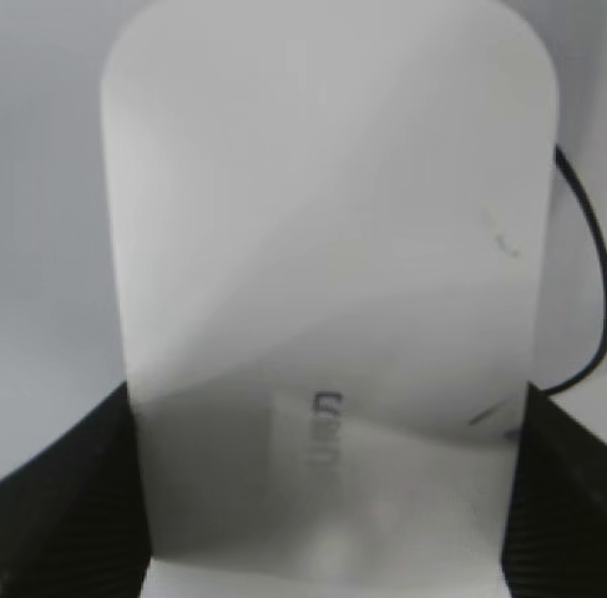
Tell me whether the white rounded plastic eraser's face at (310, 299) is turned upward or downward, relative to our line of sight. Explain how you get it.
Normal (right, down, forward): [-0.08, 0.27, -0.96]
Result: Down

